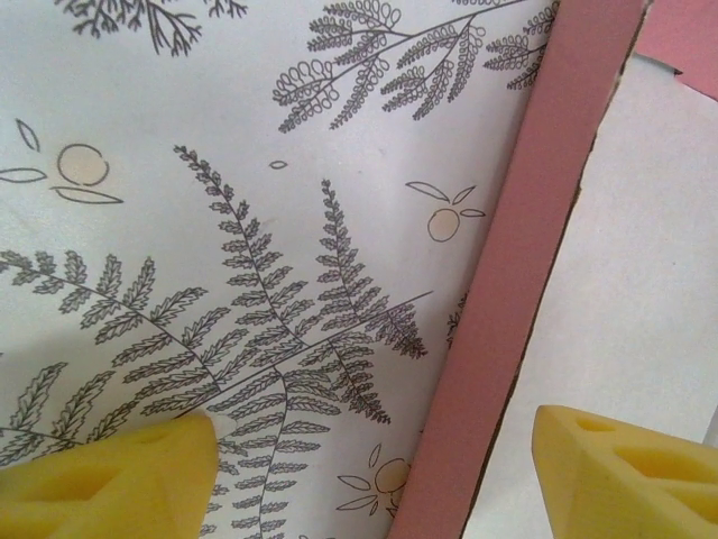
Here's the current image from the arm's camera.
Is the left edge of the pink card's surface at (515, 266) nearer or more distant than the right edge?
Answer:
more distant
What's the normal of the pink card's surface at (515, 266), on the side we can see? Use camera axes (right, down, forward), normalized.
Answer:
(-0.81, -0.14, -0.57)
